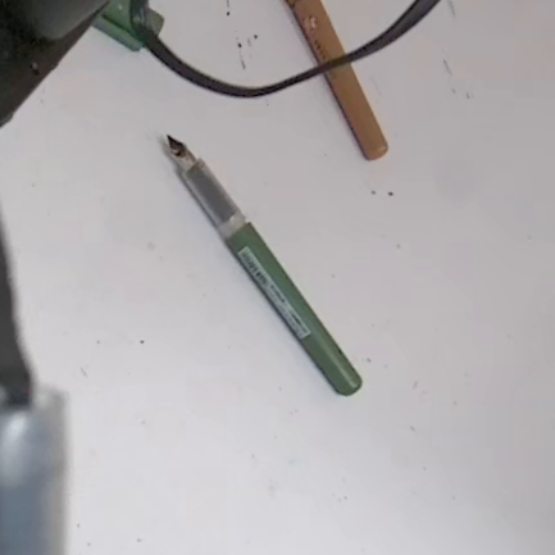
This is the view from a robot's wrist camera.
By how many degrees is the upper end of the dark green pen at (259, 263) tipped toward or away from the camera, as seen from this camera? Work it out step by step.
Ends: upper (167, 136); lower (353, 393)
Axis, lower to upper (right, down, forward): [-0.60, -0.80, -0.03]
Result: Toward by 1°
